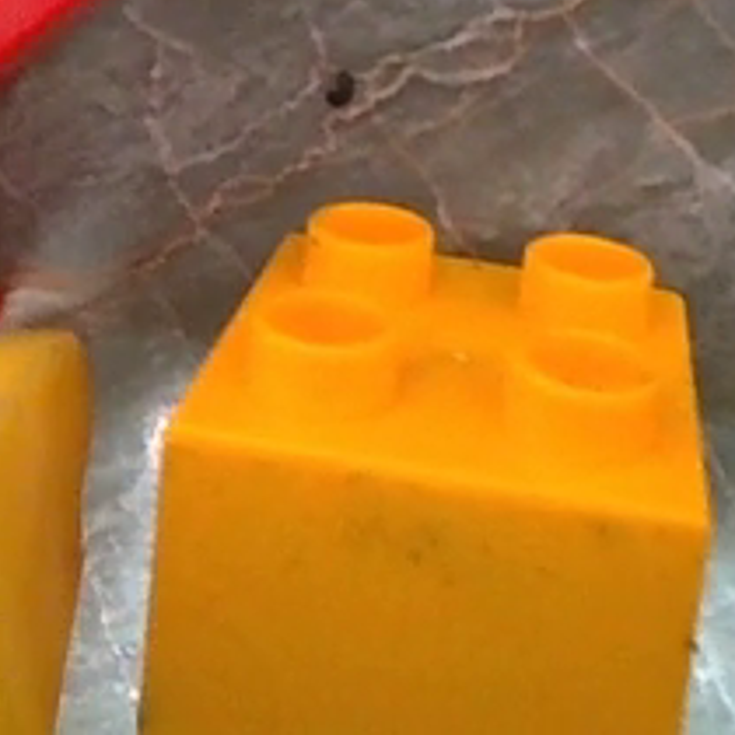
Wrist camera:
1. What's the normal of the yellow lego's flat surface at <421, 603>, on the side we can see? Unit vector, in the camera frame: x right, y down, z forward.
[-0.16, 0.42, -0.89]
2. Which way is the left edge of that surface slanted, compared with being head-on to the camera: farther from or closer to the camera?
Farther from the camera
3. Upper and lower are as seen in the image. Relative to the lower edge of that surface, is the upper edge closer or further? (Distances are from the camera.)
Closer
